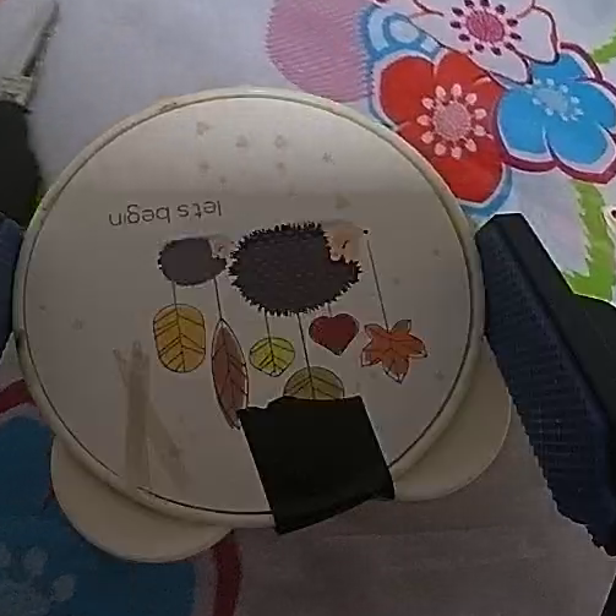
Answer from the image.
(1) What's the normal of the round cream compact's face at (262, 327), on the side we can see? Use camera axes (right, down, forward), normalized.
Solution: (0.05, -0.28, -0.96)
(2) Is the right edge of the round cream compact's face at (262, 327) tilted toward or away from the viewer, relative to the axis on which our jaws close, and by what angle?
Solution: 1 degree toward
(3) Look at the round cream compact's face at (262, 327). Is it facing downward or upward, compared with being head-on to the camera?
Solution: up
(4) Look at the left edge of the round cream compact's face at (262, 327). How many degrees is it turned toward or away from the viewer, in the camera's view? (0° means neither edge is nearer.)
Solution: 0 degrees
